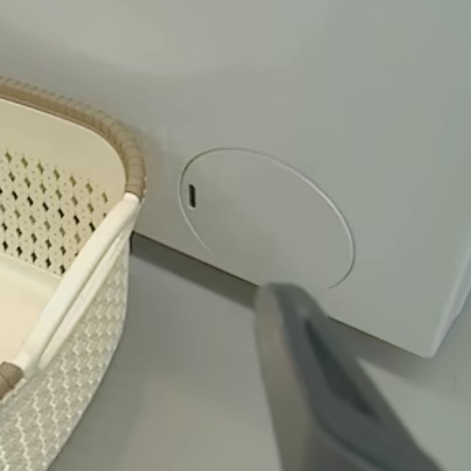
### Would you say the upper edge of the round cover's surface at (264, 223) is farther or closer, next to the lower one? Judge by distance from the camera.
closer

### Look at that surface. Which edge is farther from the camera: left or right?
left

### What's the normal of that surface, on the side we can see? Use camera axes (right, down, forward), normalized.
(-0.47, 0.63, -0.62)

